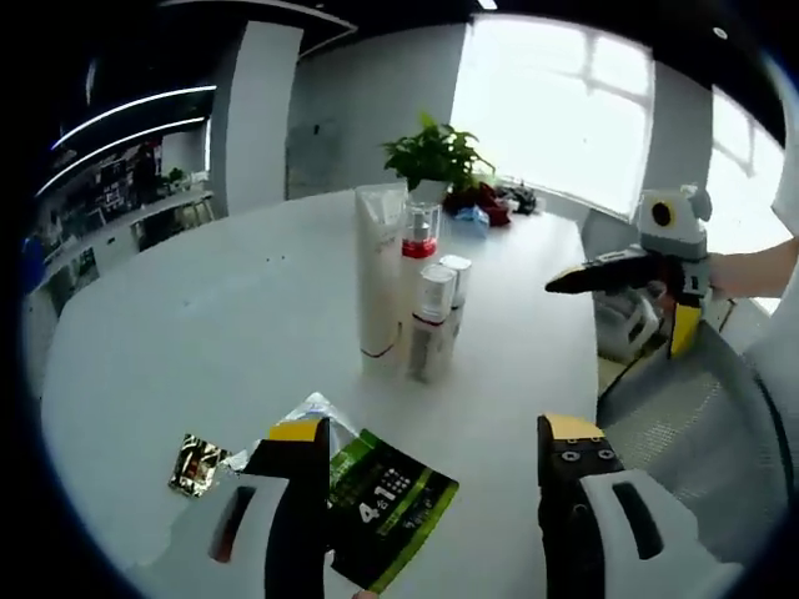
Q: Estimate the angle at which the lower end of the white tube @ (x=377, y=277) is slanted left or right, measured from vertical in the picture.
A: Left by 1 degree
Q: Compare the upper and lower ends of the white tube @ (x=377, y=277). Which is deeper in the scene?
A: The lower end
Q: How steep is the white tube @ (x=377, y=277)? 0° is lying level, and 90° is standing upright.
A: 89 degrees
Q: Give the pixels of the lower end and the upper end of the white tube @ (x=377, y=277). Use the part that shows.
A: (x=378, y=372) and (x=382, y=183)
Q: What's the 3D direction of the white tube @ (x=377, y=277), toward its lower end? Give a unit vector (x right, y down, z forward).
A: (-0.05, 0.86, 0.51)
